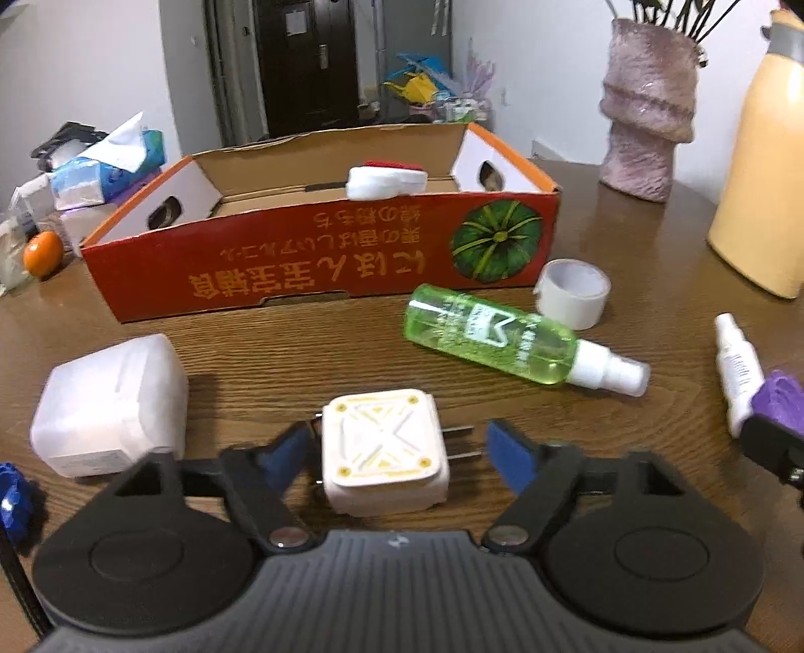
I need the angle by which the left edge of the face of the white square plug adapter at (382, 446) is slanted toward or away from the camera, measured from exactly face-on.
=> Away from the camera by 5°
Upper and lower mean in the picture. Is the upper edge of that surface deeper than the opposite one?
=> Yes
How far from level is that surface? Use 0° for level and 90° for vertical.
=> 1°
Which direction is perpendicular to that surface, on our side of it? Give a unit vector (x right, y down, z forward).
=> [-0.03, -0.74, -0.67]
